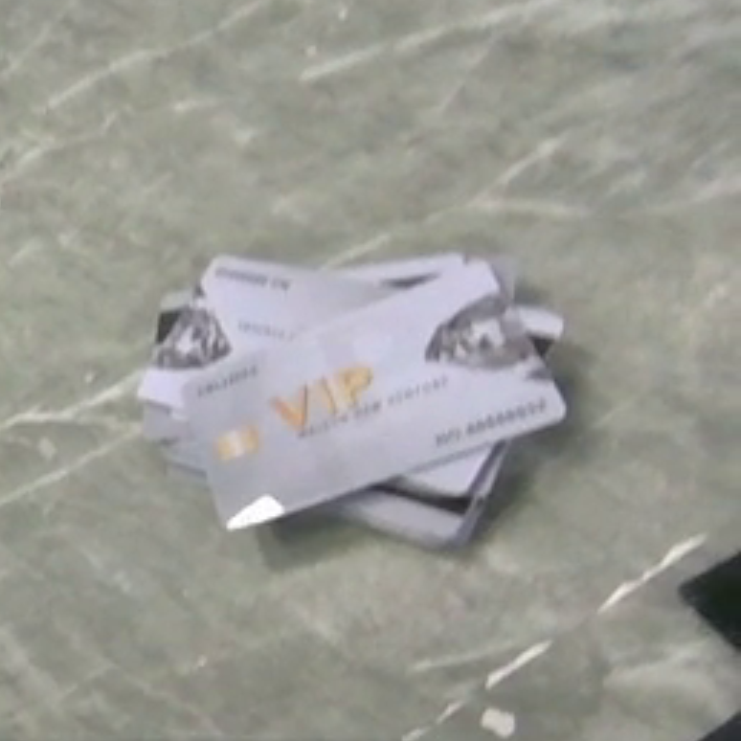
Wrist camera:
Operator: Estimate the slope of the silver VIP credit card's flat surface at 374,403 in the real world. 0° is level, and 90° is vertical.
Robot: 1°
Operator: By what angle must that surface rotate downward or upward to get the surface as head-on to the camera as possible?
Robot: turn it 28° downward
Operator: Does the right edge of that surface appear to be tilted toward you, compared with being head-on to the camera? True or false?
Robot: true
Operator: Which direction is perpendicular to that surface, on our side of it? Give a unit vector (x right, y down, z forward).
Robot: [-0.31, -0.46, -0.83]
